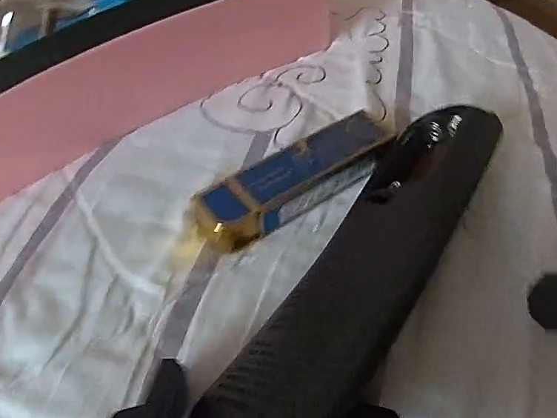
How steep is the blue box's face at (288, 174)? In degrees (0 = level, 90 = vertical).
6 degrees
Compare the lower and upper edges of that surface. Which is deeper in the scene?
The upper edge
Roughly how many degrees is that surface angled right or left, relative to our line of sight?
Right by 4 degrees
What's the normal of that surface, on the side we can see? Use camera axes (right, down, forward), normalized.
[0.03, -0.62, -0.78]
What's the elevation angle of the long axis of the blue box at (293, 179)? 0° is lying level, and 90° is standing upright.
1 degree
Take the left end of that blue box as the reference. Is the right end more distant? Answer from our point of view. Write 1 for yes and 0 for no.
1
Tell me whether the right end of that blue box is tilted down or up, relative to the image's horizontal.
Up
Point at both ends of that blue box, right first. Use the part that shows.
(390, 124) and (197, 235)
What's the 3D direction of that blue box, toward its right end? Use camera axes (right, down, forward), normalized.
[0.79, -0.48, 0.39]
